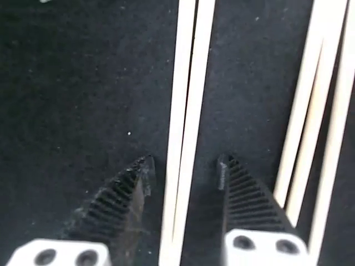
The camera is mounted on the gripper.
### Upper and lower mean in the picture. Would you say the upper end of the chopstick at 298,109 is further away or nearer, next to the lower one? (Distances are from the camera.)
Nearer.

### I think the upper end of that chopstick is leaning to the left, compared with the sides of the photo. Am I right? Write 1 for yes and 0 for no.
0

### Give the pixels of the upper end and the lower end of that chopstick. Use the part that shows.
321,0 and 278,206

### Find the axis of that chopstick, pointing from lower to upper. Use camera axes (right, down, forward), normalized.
x=0.04, y=-0.93, z=-0.36

